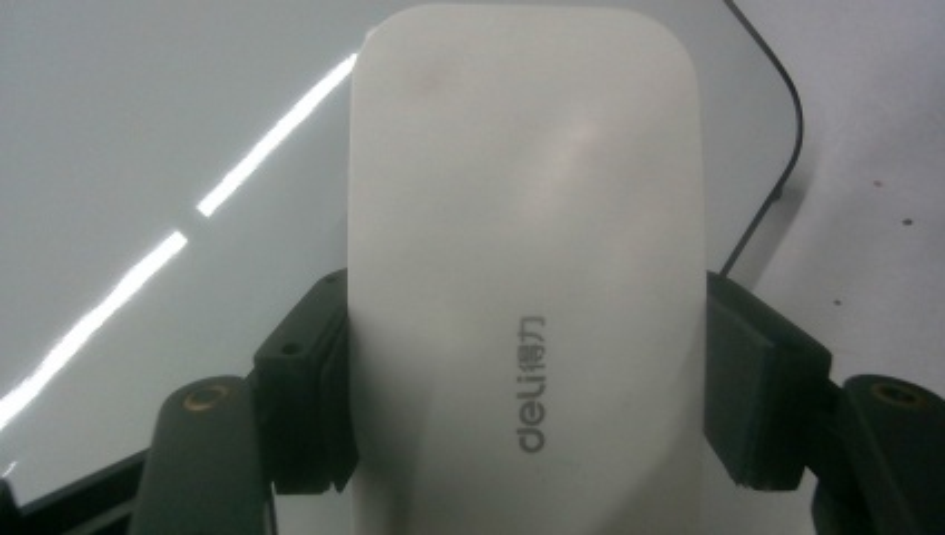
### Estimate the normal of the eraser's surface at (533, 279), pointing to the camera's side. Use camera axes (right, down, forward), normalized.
x=0.00, y=0.00, z=-1.00

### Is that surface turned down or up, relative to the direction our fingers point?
Up.

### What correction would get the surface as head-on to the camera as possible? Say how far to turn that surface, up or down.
Turn it up by 2°.

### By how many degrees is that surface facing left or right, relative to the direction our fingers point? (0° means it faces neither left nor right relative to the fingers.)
0°.

